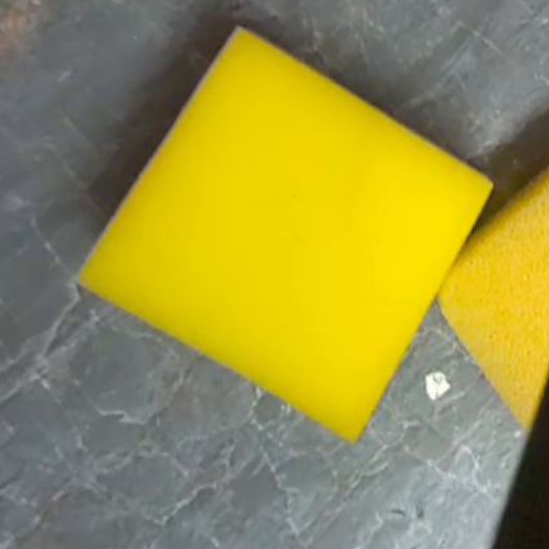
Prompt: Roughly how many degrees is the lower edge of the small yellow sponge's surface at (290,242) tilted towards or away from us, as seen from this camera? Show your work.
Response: Normal (right, down, forward): [-0.12, 0.19, -0.97]
Result: away by 10°

